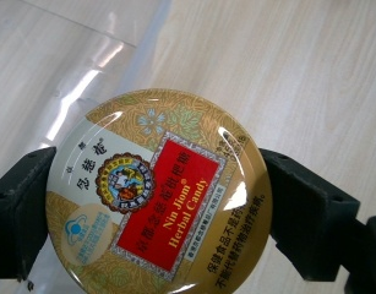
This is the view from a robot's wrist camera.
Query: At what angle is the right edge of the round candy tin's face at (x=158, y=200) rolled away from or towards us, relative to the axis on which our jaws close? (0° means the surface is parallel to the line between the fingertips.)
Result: 2 degrees towards us
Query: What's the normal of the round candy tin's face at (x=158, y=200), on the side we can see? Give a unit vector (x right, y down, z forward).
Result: [0.19, -0.05, -0.98]
